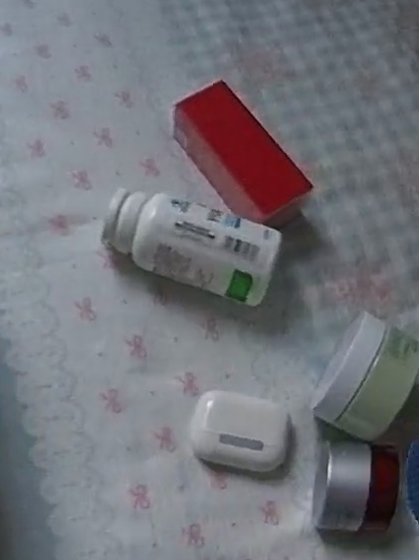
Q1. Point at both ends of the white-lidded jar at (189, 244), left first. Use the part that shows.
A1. (106, 212) and (271, 277)

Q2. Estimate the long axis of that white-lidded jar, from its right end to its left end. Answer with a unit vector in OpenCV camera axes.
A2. (-0.93, -0.37, 0.06)

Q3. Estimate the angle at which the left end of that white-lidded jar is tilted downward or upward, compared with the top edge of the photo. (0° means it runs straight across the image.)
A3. 22° upward

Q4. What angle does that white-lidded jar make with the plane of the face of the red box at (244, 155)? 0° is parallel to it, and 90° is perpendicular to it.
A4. 0°

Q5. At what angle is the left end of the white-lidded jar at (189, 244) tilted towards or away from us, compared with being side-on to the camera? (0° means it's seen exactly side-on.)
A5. 6° away from us

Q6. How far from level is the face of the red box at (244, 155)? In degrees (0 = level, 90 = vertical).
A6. 5°

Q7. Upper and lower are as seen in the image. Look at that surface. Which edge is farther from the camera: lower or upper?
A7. the upper edge

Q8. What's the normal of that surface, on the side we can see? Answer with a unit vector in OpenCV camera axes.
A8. (0.07, -0.32, -0.95)

